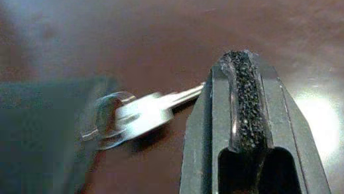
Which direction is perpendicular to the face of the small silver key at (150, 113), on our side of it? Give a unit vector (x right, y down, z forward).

[-0.20, -0.67, -0.72]

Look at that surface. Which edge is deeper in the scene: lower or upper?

Upper

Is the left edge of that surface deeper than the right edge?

Yes

